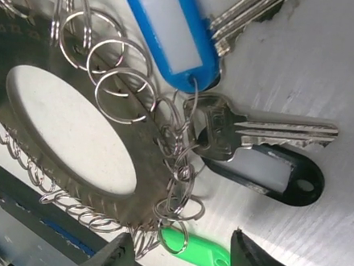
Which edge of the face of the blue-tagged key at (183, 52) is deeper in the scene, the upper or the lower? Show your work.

Normal (right, down, forward): x=-0.53, y=0.53, z=-0.66
Result: Lower

